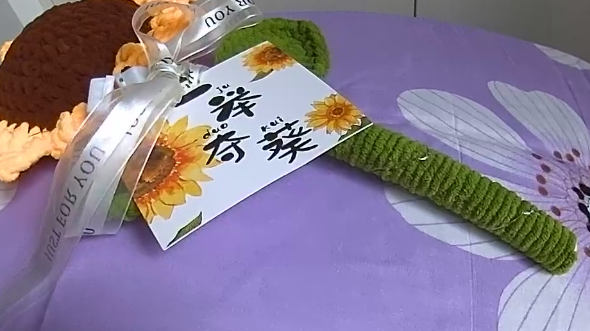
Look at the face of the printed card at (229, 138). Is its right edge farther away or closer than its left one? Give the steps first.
Normal (right, down, forward): (-0.09, -0.58, -0.81)
Result: Closer
